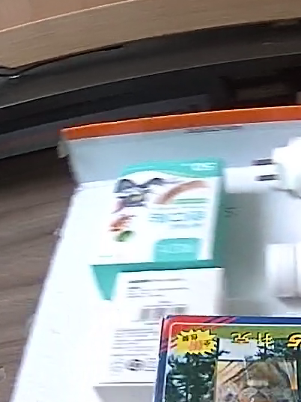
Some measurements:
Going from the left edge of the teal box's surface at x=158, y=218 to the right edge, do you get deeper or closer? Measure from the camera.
closer
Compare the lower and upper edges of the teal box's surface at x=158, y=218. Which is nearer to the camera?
lower
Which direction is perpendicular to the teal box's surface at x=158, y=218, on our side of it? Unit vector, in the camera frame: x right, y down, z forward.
(-0.19, -0.79, -0.59)
